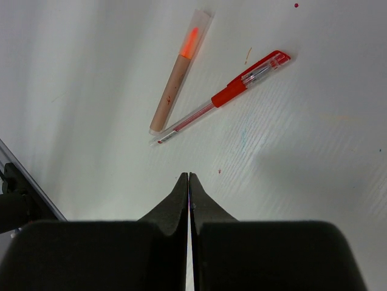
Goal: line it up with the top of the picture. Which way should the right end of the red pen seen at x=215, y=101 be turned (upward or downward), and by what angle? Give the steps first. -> Ends: right x=287, y=52; left x=151, y=145
Result: turn it 34 deg downward
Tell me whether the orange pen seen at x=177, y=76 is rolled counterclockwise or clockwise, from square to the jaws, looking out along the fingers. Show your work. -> Ends: upper x=203, y=11; lower x=153, y=134
Axis, lower to upper (right, down, forward): x=0.40, y=-0.87, z=-0.29
Fingers: x=-0.01, y=-0.76, z=0.65
Result: clockwise
